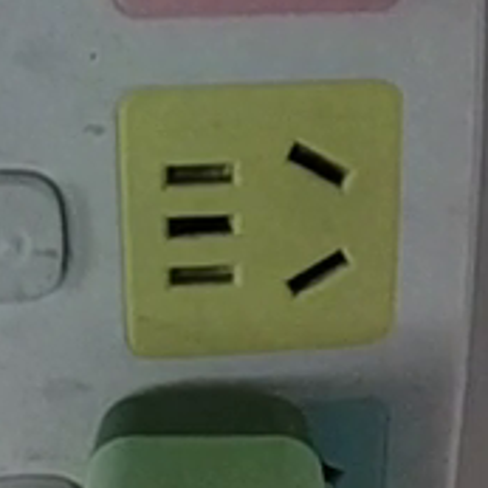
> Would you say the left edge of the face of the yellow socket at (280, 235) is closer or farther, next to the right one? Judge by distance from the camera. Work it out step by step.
Normal (right, down, forward): [0.15, 0.32, -0.94]
Result: Closer
